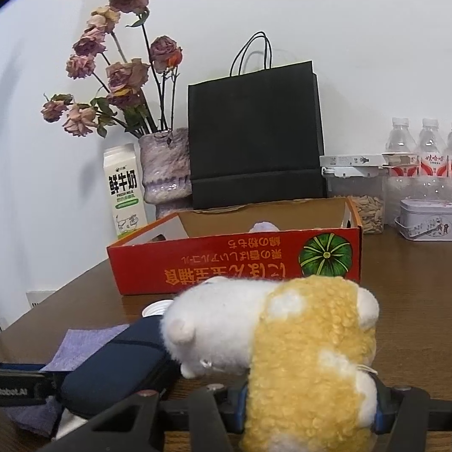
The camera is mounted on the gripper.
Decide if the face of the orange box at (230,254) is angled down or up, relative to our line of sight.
down
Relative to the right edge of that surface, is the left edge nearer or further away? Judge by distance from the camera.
further away
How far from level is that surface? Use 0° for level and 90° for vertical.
87°
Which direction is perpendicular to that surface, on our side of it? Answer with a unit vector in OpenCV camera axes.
(-0.29, 0.28, -0.91)
